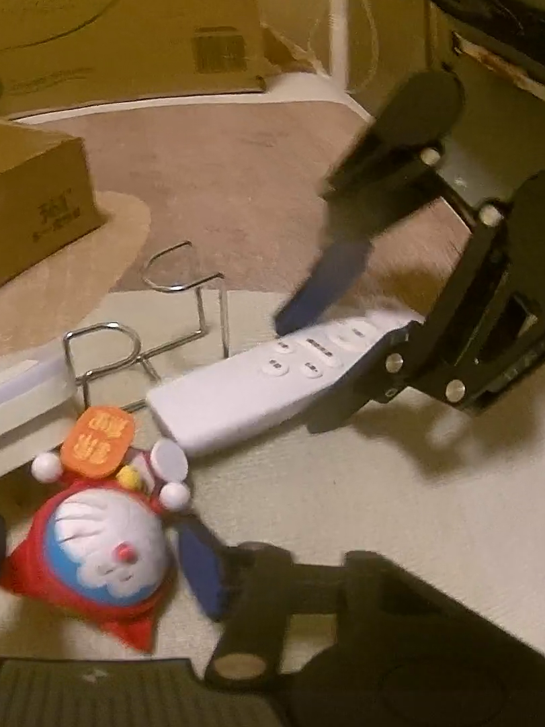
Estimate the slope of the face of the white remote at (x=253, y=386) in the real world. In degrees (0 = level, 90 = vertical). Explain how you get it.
Normal (right, down, forward): [0.11, -0.70, -0.71]
Up: [0.10, -0.67, -0.73]
Result: 2°
